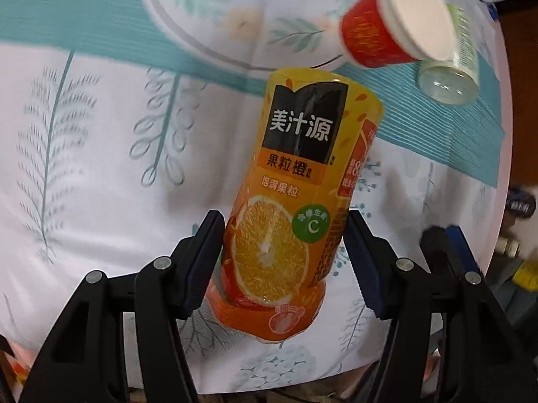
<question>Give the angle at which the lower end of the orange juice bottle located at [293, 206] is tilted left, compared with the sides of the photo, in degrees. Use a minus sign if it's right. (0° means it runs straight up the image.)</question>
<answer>15</answer>
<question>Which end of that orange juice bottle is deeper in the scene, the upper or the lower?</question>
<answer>Lower.</answer>
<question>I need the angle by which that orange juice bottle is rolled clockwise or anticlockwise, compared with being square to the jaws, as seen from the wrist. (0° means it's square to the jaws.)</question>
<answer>Clockwise by 15°.</answer>
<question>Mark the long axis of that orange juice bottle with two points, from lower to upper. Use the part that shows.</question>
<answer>[254, 337] and [326, 72]</answer>
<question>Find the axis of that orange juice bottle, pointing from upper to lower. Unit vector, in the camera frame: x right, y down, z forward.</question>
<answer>x=-0.25, y=0.95, z=0.17</answer>
